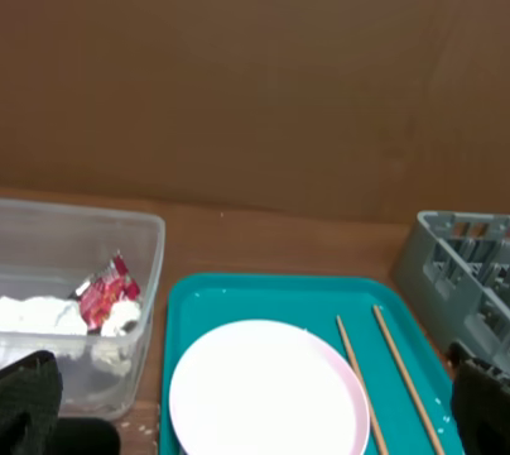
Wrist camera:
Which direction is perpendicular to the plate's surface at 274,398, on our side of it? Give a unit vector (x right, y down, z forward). (0.15, -0.82, -0.54)
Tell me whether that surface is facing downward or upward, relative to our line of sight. Up
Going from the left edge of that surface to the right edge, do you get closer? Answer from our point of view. No
